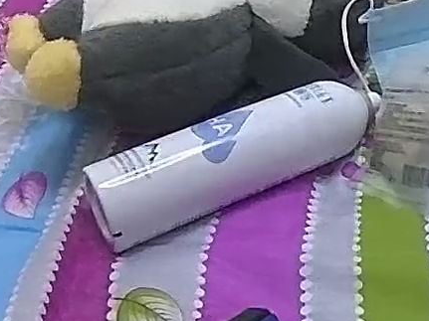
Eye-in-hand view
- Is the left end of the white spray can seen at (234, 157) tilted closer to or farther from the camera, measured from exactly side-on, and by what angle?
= Closer by 22 degrees
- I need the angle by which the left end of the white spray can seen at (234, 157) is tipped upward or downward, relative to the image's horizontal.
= Down by 22 degrees
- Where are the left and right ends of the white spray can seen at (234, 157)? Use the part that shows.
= (94, 215) and (377, 100)
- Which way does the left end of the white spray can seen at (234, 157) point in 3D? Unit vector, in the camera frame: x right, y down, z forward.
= (-0.88, 0.35, -0.34)
